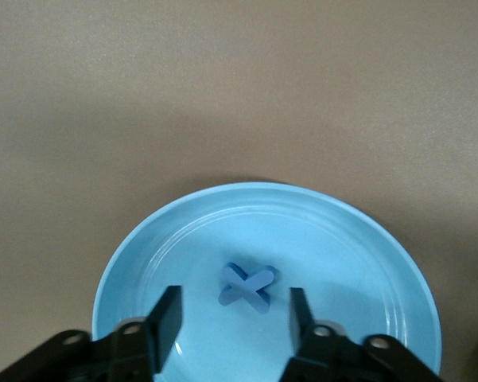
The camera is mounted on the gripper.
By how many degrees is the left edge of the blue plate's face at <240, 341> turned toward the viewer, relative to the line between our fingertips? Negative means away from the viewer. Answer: -5
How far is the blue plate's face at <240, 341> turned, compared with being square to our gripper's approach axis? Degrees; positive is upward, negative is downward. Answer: -6
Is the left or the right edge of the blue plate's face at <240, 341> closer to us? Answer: Right
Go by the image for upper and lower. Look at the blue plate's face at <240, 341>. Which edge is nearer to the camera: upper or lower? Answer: Upper
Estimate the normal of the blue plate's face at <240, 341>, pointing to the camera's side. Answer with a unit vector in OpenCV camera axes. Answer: (-0.13, 0.19, -0.97)
